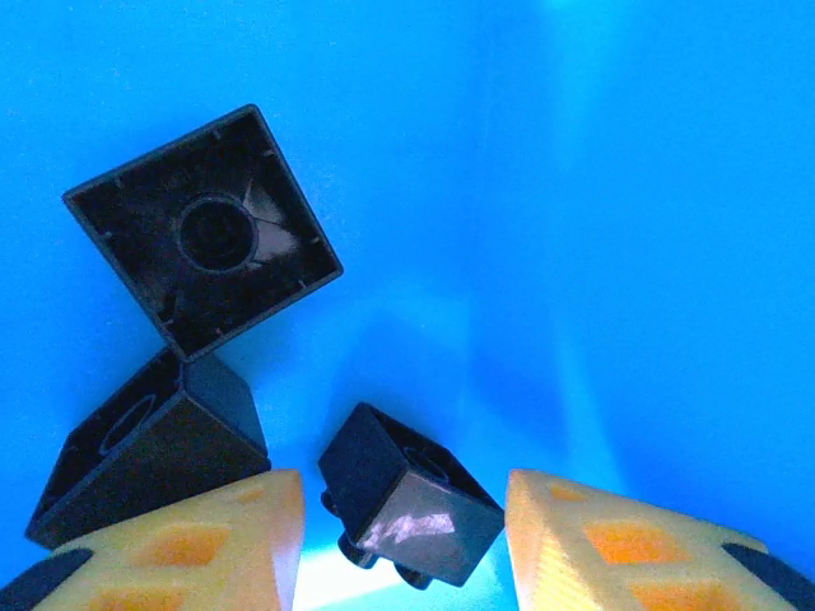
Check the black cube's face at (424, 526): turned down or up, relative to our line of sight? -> down
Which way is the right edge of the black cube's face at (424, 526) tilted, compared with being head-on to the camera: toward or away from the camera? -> away
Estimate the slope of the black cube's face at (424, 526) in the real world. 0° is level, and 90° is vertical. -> 2°
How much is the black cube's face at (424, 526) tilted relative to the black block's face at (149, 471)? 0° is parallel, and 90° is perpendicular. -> 2°
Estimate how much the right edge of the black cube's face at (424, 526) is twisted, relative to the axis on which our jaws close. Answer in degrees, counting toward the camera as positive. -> -20
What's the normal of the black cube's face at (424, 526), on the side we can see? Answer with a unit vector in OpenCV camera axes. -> x=0.36, y=0.23, z=-0.91
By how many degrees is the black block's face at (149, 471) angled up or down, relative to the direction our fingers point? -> up by 11°
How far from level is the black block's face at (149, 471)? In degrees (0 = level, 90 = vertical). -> 1°
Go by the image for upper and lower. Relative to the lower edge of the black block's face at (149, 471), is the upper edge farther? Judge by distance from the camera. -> no
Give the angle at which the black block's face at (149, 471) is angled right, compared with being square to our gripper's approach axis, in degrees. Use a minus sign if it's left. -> 22
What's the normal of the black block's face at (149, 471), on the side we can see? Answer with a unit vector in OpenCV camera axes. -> x=0.39, y=0.24, z=-0.89
